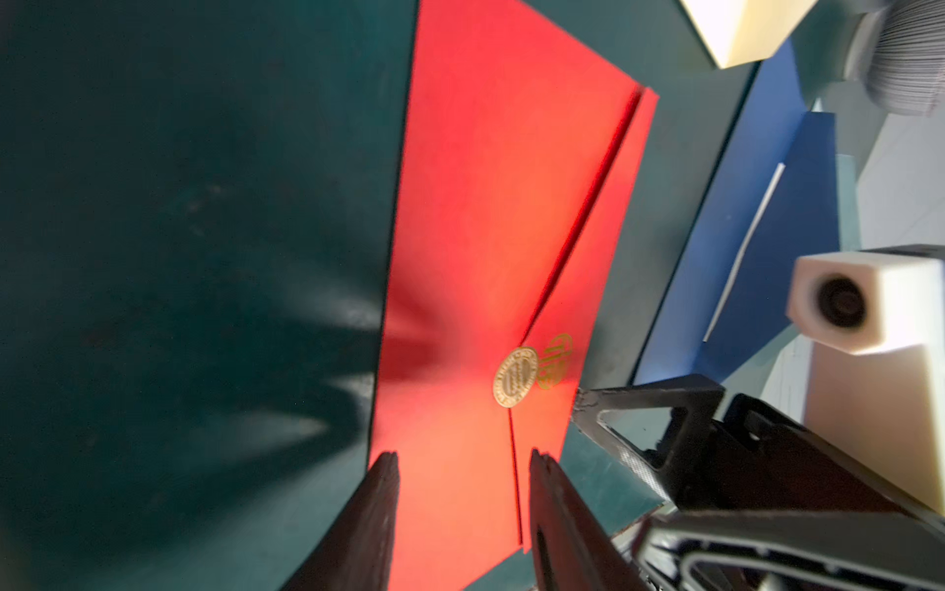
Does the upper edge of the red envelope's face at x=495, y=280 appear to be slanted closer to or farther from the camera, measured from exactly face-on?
Closer to the camera.
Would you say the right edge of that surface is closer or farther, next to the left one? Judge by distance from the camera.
Farther.
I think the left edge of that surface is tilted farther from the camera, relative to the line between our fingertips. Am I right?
No.
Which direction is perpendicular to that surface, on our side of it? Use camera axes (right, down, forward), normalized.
[0.59, 0.32, -0.74]
